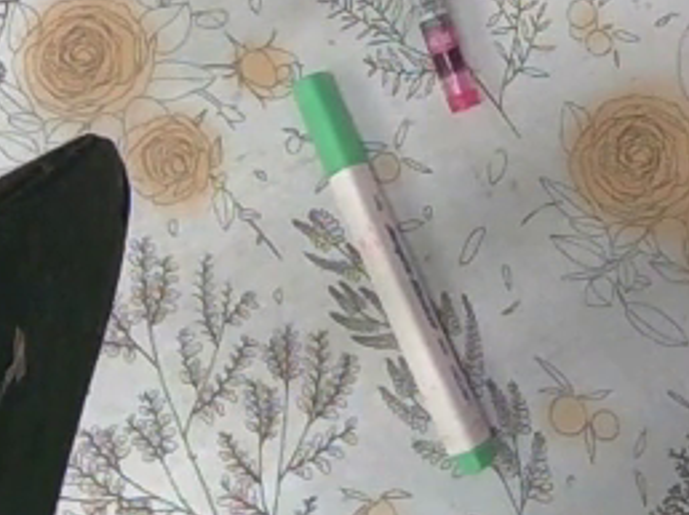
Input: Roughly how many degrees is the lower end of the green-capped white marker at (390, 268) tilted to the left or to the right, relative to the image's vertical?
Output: 24° right.
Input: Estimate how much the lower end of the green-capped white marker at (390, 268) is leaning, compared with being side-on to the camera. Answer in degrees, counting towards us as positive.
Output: 2
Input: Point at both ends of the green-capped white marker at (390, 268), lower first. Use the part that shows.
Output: (480, 470) and (306, 77)
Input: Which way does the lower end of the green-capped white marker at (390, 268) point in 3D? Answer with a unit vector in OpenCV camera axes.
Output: (0.41, 0.91, -0.06)
